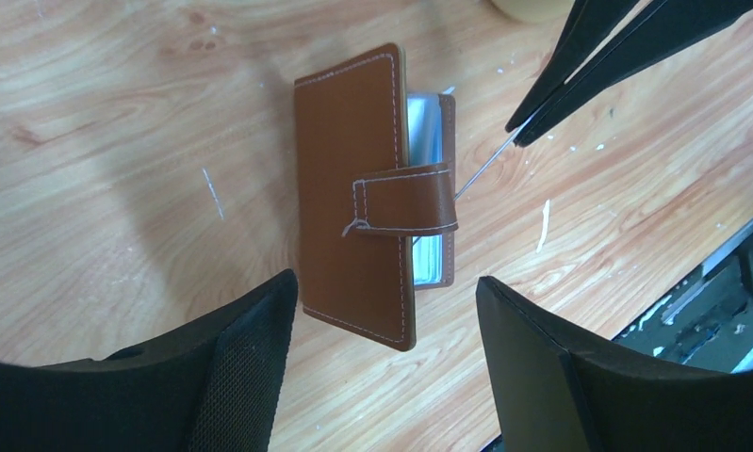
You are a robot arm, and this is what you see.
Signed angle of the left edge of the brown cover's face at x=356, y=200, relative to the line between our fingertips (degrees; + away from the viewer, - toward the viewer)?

48

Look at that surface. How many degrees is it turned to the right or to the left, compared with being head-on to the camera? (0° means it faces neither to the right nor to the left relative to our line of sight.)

left by 54°

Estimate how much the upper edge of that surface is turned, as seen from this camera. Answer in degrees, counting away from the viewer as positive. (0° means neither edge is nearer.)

-5

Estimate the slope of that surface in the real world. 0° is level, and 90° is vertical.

74°

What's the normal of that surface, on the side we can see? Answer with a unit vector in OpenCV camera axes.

x=-0.77, y=0.09, z=-0.63

